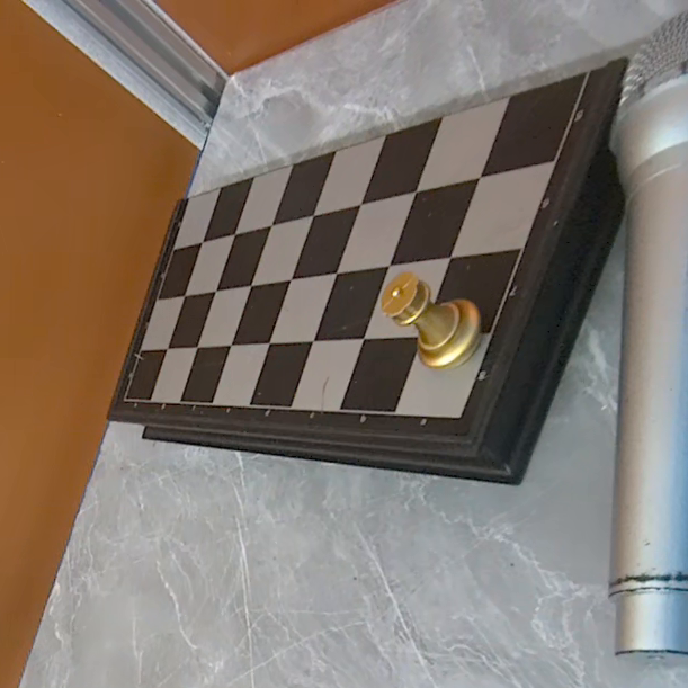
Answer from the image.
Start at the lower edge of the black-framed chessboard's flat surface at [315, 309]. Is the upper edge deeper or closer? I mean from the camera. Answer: Deeper.
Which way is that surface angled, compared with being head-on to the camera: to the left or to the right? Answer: To the left.
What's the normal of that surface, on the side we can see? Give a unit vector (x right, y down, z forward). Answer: (-0.61, -0.44, -0.66)
